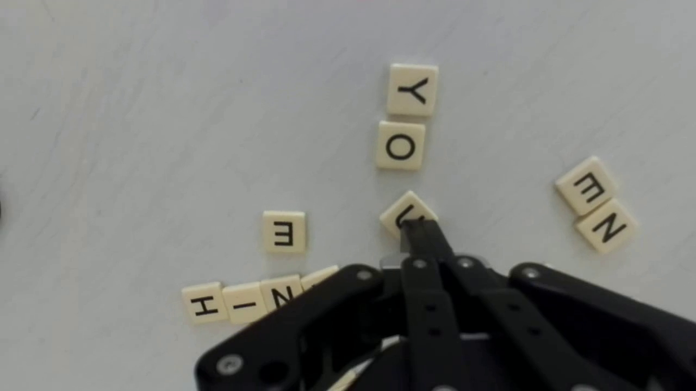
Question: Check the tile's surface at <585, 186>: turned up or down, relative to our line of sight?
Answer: down

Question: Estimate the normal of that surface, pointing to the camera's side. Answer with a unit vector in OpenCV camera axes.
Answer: [-0.06, 0.29, -0.95]

